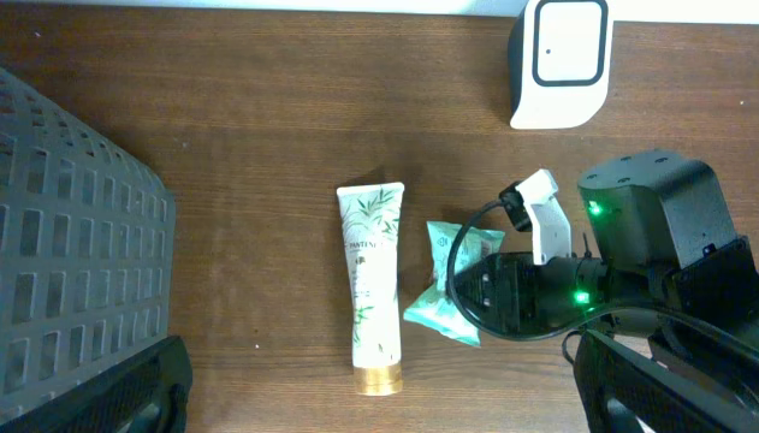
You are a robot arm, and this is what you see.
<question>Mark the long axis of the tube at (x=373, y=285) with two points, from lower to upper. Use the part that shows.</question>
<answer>(x=376, y=395) and (x=370, y=184)</answer>
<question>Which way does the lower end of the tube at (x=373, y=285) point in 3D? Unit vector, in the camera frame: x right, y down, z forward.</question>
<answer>x=0.03, y=0.98, z=-0.20</answer>
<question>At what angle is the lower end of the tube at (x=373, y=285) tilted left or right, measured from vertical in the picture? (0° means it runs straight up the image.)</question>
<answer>2 degrees right.</answer>
